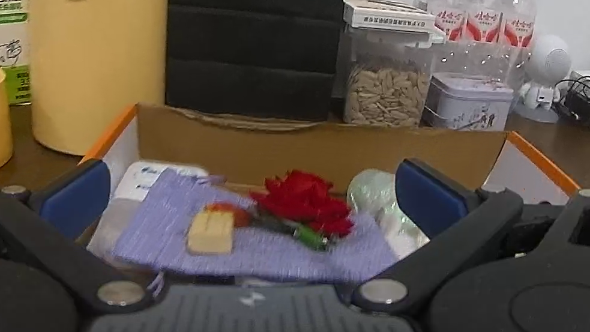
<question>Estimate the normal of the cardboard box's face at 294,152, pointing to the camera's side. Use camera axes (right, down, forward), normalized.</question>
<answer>[0.05, 0.49, -0.87]</answer>
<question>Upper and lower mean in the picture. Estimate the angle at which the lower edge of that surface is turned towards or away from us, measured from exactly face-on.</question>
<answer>28° away from us</answer>
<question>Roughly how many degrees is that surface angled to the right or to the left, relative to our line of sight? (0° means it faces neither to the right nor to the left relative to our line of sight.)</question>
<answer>3° to the right</answer>
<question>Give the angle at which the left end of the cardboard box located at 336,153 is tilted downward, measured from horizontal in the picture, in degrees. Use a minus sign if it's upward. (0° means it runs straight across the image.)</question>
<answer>-3</answer>
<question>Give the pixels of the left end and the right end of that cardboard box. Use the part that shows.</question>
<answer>90,128 and 580,157</answer>
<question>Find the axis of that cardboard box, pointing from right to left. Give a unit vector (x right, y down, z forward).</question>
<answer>[-1.00, -0.08, -0.06]</answer>
